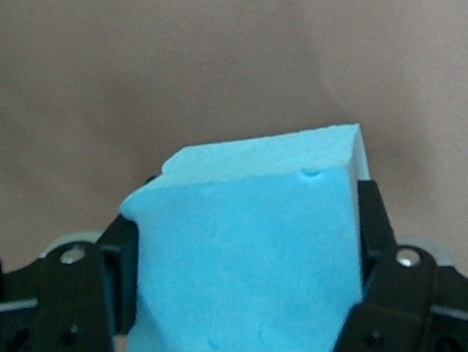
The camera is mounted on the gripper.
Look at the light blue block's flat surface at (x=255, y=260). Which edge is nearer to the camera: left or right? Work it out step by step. Normal (right, down, forward): [-0.30, 0.22, -0.93]
Result: The right edge.
